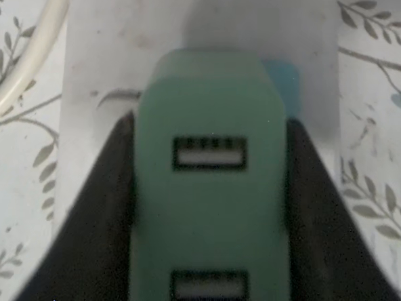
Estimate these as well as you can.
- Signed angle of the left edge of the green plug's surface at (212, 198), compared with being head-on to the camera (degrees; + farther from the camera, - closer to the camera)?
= -2
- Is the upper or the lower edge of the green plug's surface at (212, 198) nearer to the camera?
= The upper edge
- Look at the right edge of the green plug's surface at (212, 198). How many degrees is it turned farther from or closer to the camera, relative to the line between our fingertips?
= Farther from the camera by 1 degree
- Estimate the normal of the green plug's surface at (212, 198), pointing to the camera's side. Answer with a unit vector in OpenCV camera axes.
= x=0.01, y=0.36, z=-0.93
